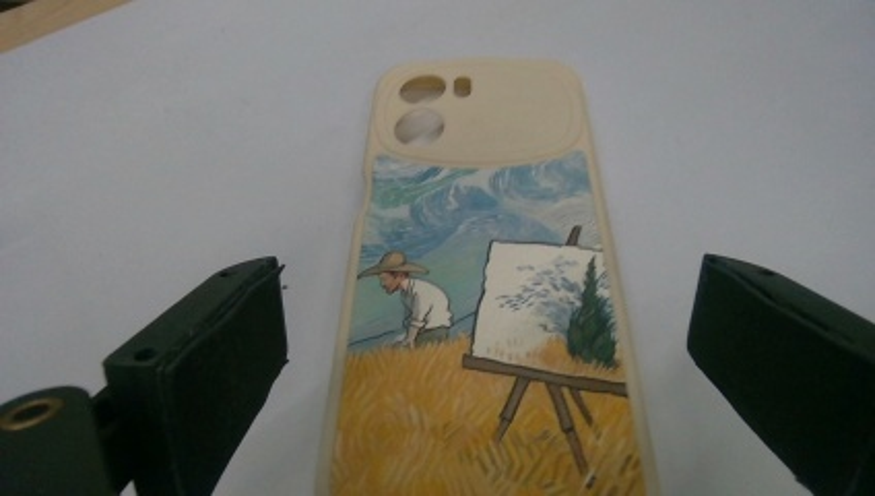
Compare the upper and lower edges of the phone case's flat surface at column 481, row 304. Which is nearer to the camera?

the lower edge

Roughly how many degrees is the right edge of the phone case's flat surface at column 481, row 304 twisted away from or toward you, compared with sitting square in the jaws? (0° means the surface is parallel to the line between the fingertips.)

3° toward me

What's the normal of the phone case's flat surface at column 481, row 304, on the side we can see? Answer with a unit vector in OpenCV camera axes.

[-0.05, -0.52, -0.85]

